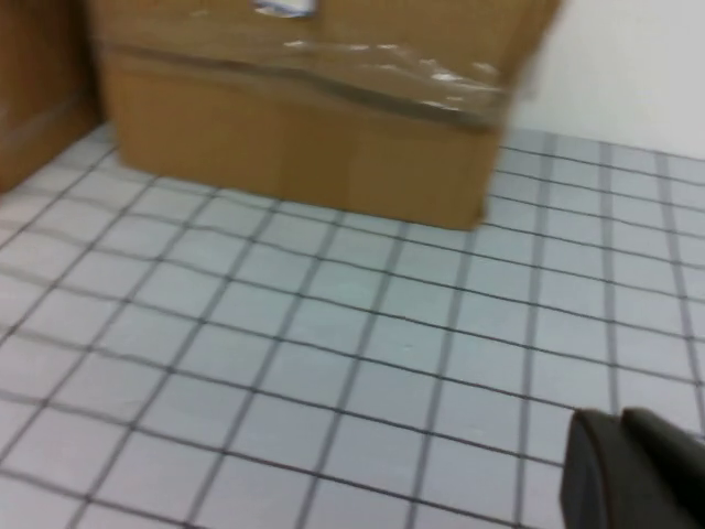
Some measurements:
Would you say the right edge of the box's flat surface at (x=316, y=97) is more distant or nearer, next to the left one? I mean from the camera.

Nearer

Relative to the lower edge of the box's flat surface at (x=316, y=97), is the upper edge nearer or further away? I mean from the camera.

Nearer

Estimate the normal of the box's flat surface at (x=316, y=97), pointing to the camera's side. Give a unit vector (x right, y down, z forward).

[-0.20, 0.70, -0.69]

